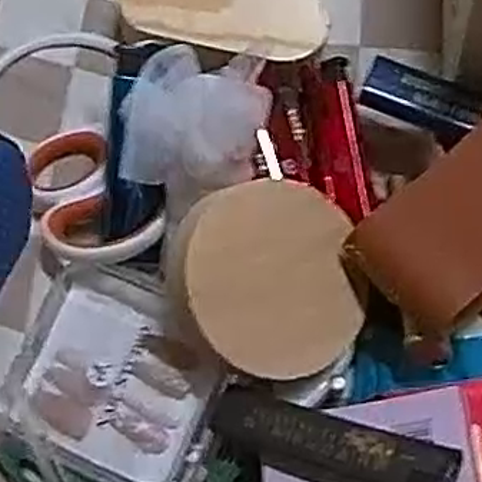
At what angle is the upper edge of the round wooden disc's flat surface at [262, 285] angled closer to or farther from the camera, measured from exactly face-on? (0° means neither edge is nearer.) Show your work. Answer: Normal (right, down, forward): x=0.42, y=-0.08, z=-0.90
Result: 3 degrees farther
